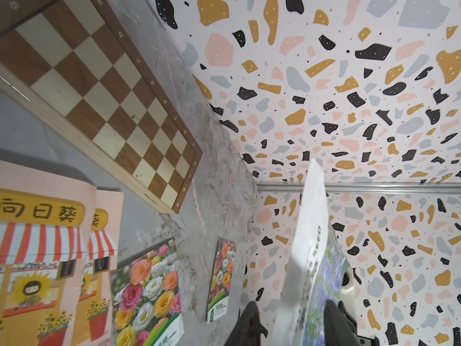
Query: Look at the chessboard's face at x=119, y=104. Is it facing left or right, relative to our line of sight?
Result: right
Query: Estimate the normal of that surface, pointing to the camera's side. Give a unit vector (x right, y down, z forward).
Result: [0.90, 0.00, -0.43]
